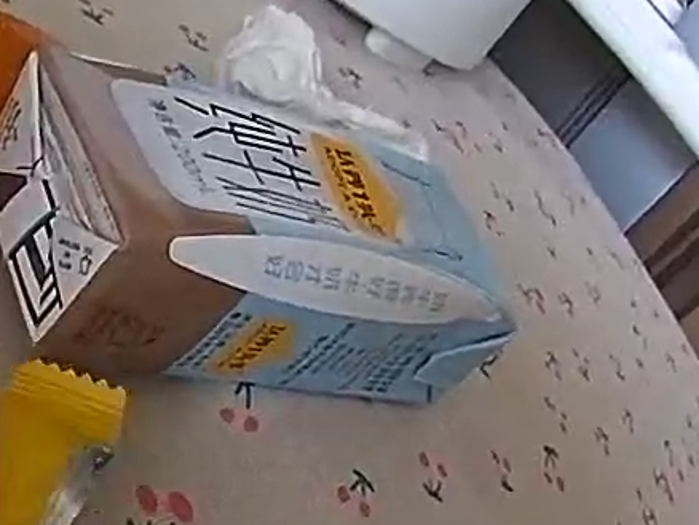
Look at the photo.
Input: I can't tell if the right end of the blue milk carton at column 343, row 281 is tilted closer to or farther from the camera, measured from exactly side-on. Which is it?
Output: Farther.
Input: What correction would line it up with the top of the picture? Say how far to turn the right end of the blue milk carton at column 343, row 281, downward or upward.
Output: Turn it up by 11°.
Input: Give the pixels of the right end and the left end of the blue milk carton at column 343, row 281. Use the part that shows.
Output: column 512, row 317 and column 170, row 253
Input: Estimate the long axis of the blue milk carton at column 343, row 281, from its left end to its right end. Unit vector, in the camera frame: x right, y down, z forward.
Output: [0.65, 0.10, 0.76]
